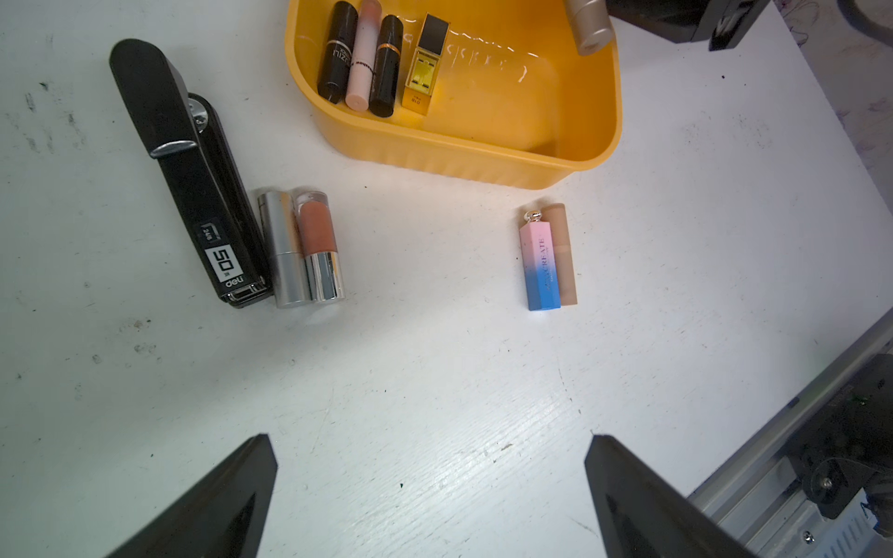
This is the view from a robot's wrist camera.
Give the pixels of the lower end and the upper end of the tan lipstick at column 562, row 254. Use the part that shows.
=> column 570, row 305 and column 555, row 203
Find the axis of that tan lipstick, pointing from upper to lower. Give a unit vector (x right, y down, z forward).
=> [0.11, 0.99, -0.12]
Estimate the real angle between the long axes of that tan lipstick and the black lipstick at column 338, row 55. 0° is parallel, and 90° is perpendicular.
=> 15°
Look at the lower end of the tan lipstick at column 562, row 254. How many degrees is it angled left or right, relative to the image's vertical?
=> Right by 9°
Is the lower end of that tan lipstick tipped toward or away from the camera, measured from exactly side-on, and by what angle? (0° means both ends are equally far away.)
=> Toward the camera by 8°
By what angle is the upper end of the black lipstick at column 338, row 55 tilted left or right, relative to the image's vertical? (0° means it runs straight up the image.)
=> Right by 11°
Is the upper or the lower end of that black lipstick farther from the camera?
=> The upper end
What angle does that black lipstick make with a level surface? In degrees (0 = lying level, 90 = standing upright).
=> 7°
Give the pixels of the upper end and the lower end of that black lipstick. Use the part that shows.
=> column 348, row 3 and column 328, row 102
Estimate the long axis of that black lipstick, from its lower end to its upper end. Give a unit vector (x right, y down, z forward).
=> [0.15, -0.98, 0.10]
